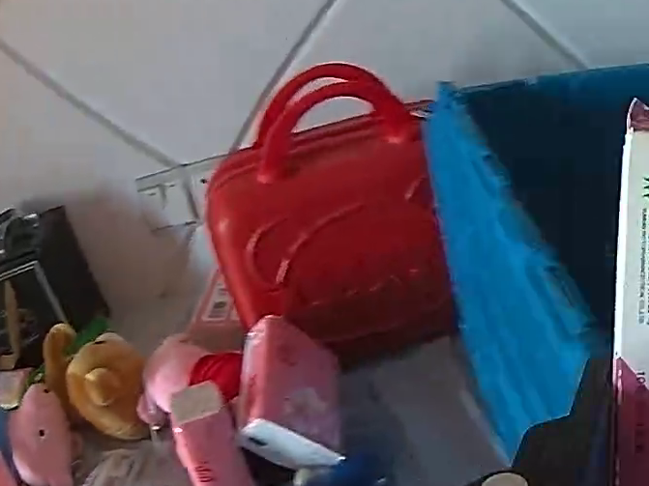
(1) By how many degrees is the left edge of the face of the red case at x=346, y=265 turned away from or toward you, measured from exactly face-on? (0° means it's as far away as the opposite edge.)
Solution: 11° toward
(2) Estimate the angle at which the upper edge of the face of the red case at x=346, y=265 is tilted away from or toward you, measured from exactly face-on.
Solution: 30° toward
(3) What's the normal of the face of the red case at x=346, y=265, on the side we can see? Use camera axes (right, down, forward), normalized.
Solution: (0.13, 0.47, -0.87)
